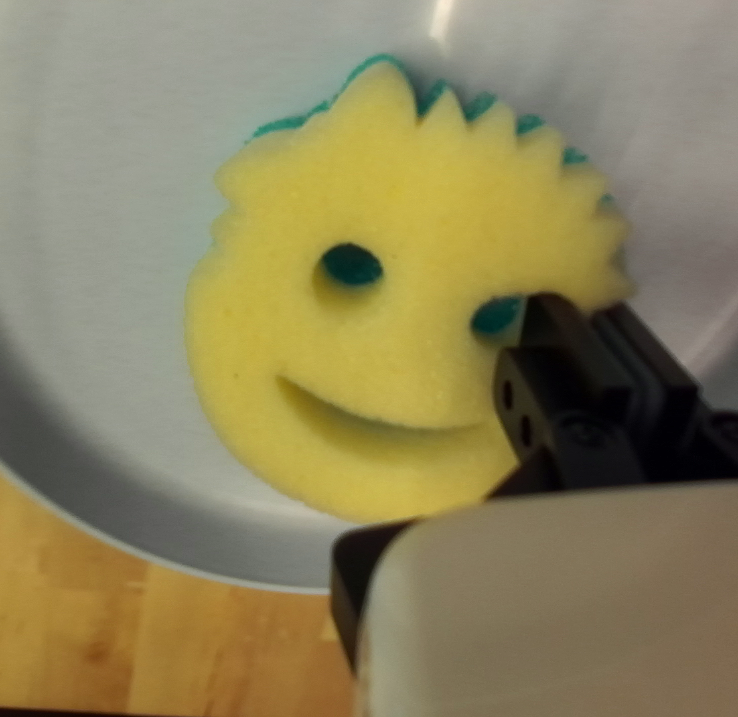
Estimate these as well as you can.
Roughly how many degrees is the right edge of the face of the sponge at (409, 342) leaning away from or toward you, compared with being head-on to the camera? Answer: 3 degrees away from me
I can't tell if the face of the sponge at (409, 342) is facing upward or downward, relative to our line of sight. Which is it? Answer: downward
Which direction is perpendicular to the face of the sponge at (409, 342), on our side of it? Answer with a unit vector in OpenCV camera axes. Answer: x=0.00, y=0.38, z=-0.92
